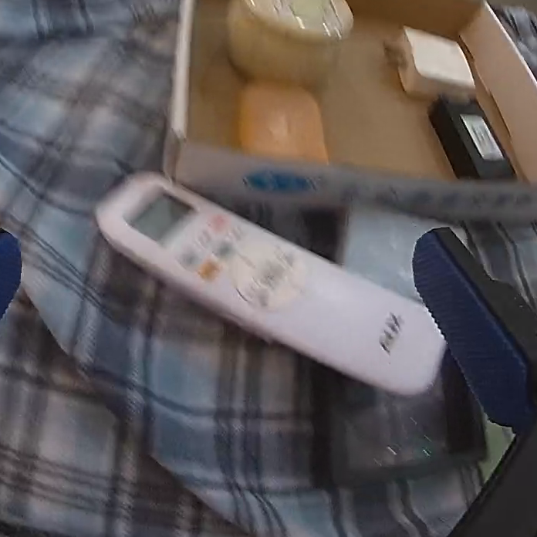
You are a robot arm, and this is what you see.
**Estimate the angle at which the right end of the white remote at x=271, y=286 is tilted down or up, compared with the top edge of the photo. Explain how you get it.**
Ends: right x=443, y=363; left x=105, y=194
Result: 27° down

